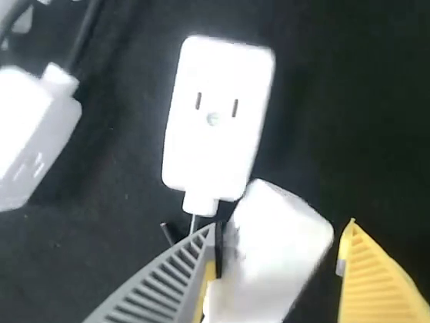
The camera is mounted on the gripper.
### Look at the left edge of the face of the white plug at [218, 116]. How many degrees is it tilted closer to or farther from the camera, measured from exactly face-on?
5° farther

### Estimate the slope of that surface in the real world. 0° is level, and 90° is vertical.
4°

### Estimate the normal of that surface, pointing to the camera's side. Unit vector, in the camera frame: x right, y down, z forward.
x=-0.11, y=0.09, z=-0.99

